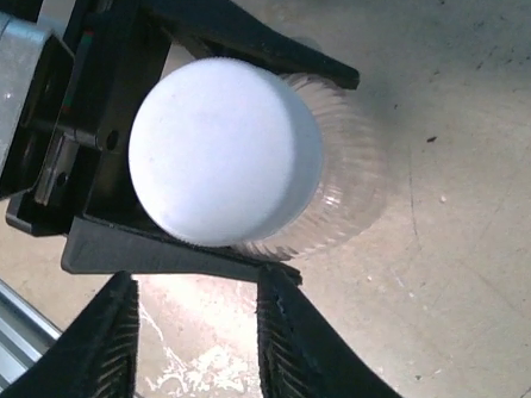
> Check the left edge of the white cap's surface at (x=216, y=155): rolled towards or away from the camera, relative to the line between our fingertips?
Away from the camera
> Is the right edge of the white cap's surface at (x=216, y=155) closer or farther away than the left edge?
Closer
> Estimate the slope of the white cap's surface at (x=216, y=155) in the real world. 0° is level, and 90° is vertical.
5°
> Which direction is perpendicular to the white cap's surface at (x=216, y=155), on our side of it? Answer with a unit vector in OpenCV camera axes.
[-0.19, 0.02, -0.98]
